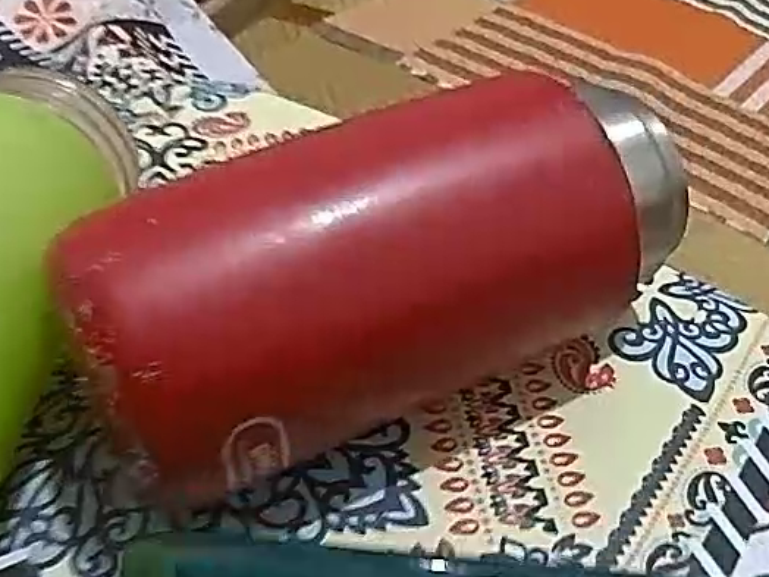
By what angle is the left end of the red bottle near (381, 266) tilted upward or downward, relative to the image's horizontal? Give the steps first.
Ends: left (90, 397); right (680, 153)
Result: 22 degrees down

